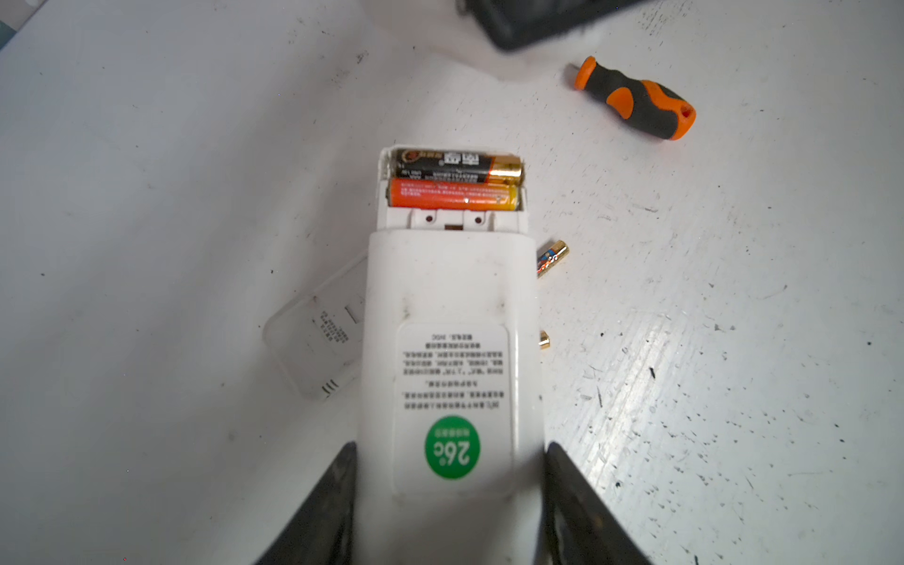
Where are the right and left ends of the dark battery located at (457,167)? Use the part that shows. (523,170) and (391,163)
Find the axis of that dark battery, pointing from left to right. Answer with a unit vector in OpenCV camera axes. [1.00, 0.02, 0.08]
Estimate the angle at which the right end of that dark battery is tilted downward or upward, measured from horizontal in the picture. down by 3 degrees
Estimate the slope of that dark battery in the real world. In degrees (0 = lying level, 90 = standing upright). 5 degrees
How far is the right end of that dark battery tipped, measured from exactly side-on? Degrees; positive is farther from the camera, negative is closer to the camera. 5
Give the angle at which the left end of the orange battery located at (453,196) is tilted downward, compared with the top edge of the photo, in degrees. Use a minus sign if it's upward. -4
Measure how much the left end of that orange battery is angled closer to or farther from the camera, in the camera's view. closer by 7 degrees
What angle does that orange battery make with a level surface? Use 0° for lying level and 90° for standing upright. 8 degrees
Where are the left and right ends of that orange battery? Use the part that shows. (388,192) and (518,200)
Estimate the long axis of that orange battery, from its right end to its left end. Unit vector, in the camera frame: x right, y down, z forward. [-0.99, -0.03, -0.12]
